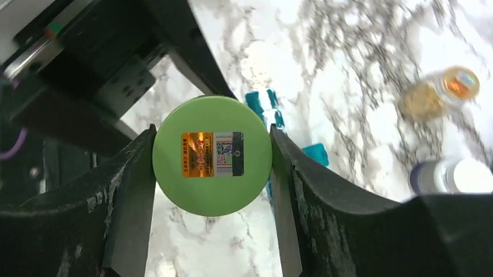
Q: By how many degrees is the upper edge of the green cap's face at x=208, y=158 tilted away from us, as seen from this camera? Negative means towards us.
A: -11
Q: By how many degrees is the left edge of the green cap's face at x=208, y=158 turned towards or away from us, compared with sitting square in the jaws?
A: Towards by 4 degrees.
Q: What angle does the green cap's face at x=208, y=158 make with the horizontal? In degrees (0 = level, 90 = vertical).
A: 18 degrees.
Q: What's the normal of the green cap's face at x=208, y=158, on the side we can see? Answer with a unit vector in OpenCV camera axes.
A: x=0.12, y=0.14, z=-0.98
